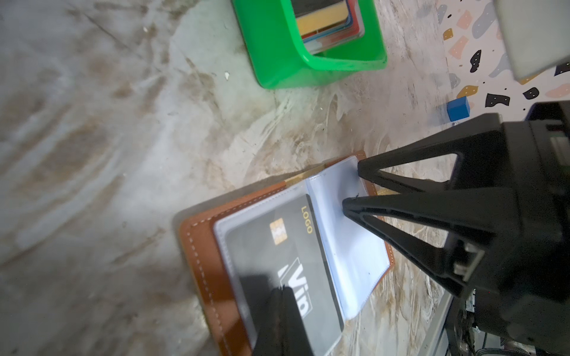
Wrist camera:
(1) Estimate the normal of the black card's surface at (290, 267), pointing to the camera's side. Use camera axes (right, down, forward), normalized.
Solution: x=0.63, y=-0.16, z=-0.76
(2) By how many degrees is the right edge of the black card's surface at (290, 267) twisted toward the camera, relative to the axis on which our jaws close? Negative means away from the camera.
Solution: -38
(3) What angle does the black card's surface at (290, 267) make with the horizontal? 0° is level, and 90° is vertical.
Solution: 1°.
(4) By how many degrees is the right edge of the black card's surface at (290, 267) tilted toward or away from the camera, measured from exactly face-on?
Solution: 41° away.
